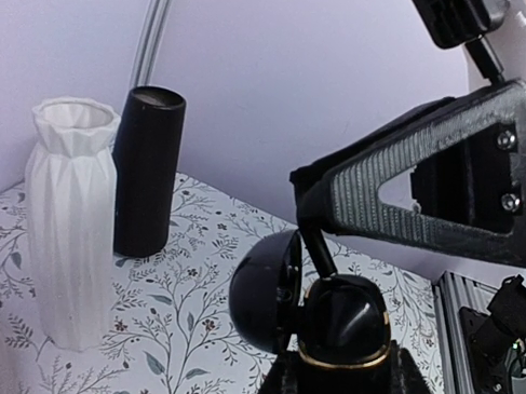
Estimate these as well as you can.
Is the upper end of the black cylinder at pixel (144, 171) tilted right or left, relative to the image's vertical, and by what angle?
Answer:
right by 7 deg
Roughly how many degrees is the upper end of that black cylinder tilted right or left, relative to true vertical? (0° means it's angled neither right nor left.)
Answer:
left by 2 deg
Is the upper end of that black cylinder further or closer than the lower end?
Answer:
closer
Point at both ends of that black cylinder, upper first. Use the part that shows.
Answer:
(158, 87) and (137, 257)
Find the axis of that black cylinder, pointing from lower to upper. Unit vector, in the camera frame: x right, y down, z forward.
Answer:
[0.24, -0.86, -0.44]
